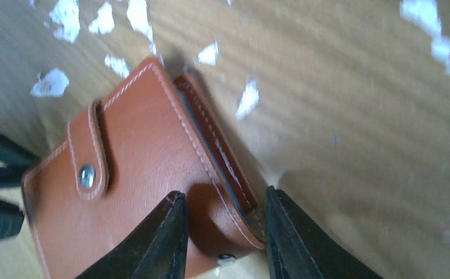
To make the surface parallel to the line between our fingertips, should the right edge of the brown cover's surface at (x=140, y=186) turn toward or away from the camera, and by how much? turn it 26° away from the camera
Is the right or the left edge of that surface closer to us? right
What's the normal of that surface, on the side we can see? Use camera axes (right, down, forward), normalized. [-0.44, 0.02, -0.90]
